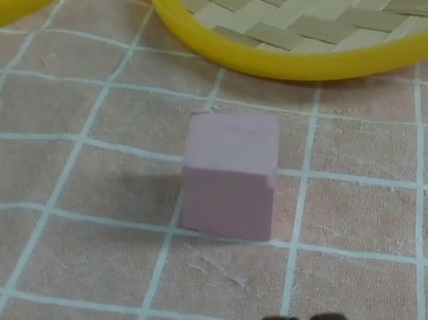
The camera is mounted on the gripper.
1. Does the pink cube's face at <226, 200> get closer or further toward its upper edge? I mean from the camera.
Closer
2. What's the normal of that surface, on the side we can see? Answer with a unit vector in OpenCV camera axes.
[-0.16, 0.65, -0.74]
